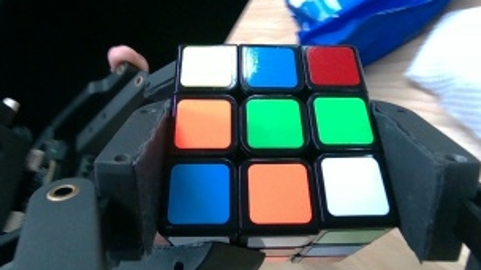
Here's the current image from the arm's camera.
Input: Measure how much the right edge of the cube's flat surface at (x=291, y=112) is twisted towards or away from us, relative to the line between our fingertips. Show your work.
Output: Normal (right, down, forward): [0.03, -0.46, -0.89]
Line between the fingertips: [1.00, 0.00, 0.01]
Result: away by 1°
